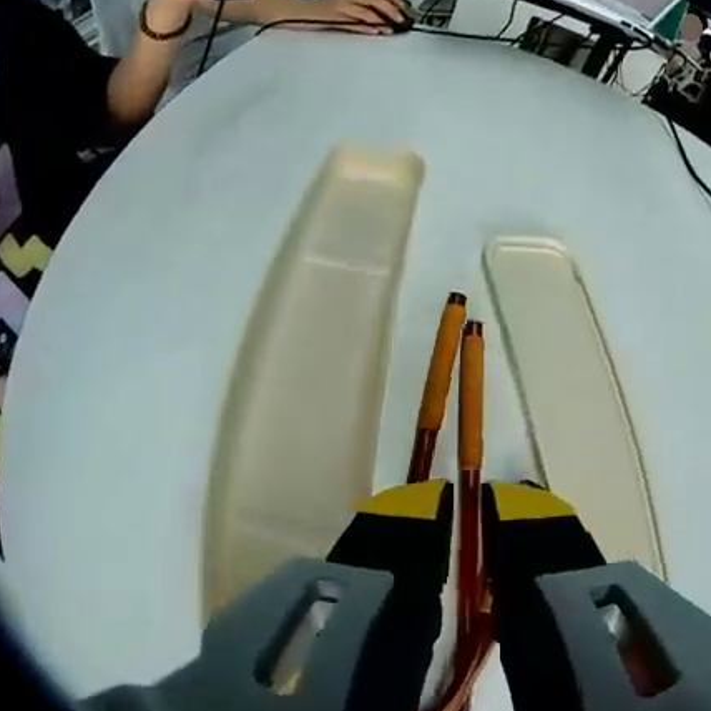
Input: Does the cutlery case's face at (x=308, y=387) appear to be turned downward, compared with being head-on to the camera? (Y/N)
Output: N
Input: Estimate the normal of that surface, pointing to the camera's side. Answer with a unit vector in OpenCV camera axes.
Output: (-0.02, -0.37, -0.93)
